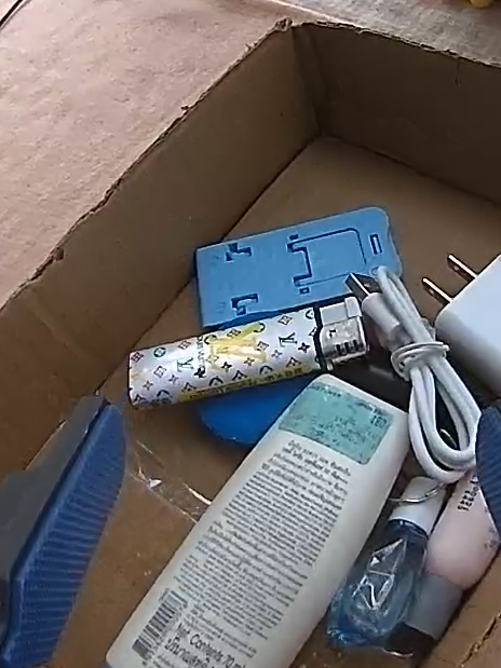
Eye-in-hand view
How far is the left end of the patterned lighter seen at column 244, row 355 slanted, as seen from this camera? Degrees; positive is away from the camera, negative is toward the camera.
10

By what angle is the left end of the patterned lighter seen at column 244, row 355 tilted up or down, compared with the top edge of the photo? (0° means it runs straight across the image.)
down by 14 deg

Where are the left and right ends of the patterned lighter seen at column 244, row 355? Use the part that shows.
column 125, row 383 and column 363, row 324

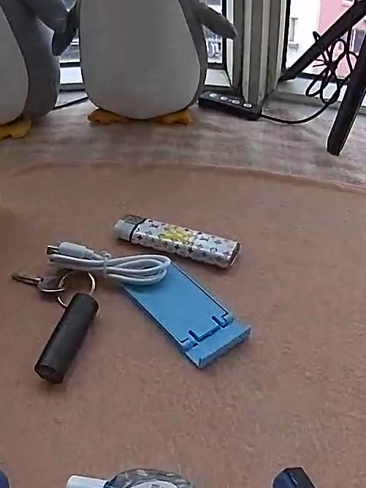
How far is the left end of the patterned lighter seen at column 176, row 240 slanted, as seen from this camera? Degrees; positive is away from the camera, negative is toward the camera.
19

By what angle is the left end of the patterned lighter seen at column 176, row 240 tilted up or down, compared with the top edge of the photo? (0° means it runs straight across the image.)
up by 15 deg

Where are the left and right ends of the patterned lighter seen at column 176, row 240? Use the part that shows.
column 115, row 224 and column 237, row 257

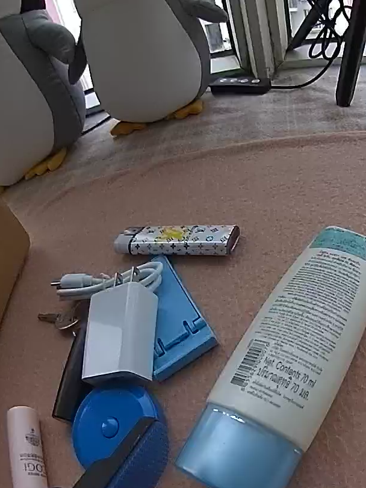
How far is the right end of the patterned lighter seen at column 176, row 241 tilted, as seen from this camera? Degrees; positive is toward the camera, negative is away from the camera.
29

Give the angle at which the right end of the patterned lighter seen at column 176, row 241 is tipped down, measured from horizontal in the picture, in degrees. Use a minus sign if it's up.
-1

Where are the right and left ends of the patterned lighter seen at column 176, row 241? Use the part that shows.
column 239, row 240 and column 114, row 243

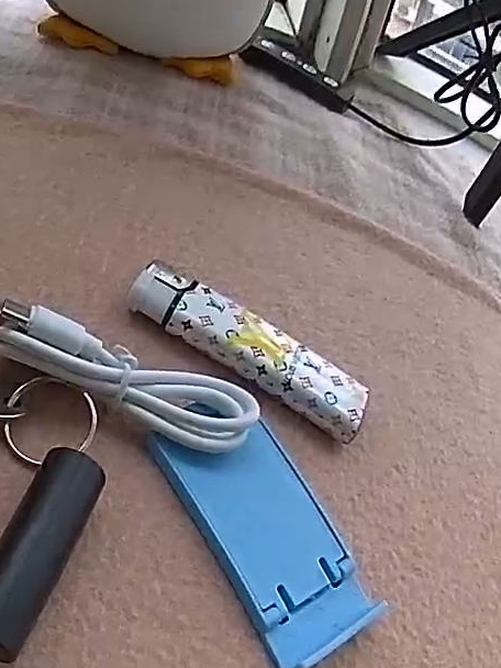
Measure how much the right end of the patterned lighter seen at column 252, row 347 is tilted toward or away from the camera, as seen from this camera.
0 deg

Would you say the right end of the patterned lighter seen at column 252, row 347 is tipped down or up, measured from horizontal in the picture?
down

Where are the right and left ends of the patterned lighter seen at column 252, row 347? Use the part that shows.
column 362, row 424 and column 137, row 278

